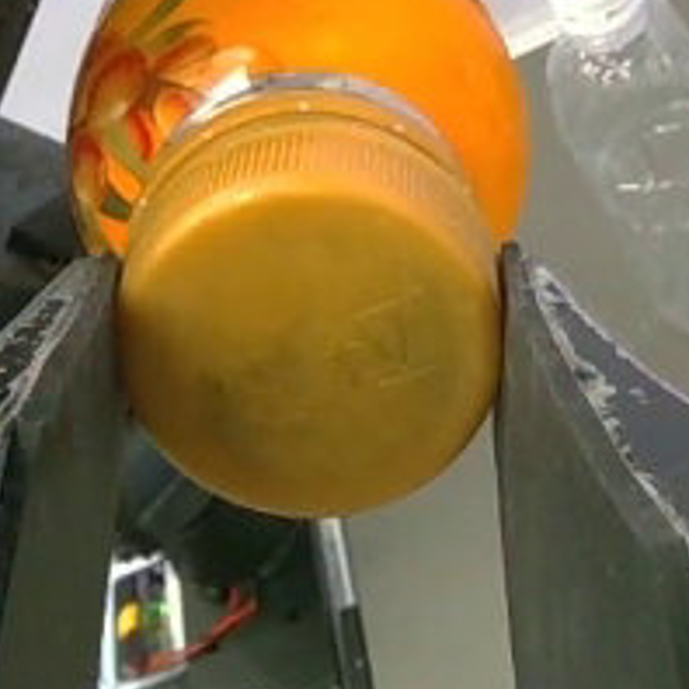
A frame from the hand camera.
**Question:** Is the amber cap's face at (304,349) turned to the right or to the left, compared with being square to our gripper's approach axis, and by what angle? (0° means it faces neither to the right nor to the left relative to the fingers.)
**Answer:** to the left by 1 degree

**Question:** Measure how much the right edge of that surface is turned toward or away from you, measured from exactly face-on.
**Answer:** toward me by 2 degrees

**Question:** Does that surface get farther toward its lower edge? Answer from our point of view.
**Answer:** yes

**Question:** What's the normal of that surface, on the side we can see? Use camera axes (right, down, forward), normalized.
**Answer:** [0.00, 0.53, -0.85]

